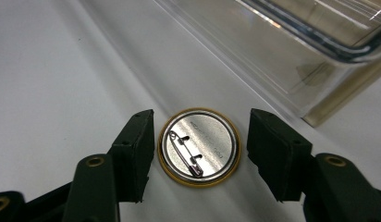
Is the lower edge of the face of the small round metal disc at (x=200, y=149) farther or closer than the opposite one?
Closer.
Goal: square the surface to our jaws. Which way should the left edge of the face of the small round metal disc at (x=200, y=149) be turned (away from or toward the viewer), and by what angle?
Turn it 1 degree toward the viewer.
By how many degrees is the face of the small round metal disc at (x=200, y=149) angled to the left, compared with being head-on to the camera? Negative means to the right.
-3
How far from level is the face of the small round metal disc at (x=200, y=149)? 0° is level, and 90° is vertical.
2 degrees.
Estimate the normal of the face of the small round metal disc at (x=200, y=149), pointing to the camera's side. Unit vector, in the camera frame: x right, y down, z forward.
(0.01, -0.52, -0.86)
